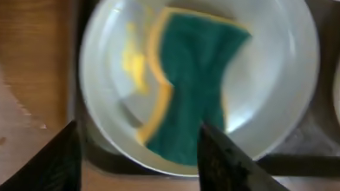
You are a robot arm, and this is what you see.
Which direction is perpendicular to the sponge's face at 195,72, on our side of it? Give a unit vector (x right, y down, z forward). (0.13, 0.36, -0.92)
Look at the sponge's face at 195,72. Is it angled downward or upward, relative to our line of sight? down
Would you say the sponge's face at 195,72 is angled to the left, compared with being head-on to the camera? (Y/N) N
